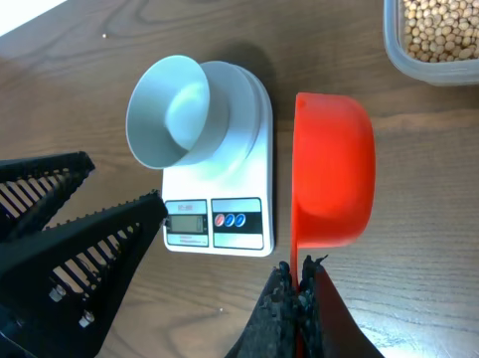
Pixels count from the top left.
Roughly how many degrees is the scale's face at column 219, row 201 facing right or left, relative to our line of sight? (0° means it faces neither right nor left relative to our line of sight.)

left by 39 degrees

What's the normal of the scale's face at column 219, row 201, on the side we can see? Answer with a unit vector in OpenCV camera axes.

(-0.58, 0.02, -0.81)

